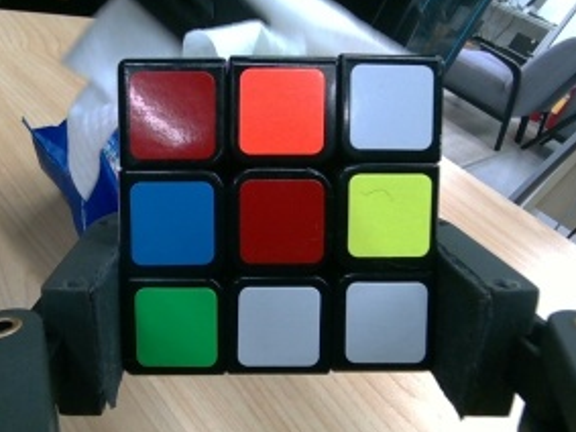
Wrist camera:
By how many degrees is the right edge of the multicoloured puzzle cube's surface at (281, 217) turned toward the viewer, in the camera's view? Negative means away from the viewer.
-7
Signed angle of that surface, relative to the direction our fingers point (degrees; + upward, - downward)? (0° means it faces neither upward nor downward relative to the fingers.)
13
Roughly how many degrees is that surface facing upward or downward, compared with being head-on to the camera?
Down by 6°.
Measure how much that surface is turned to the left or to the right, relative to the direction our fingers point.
0°.
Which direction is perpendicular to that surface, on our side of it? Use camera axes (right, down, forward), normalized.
[0.13, 0.10, -0.99]
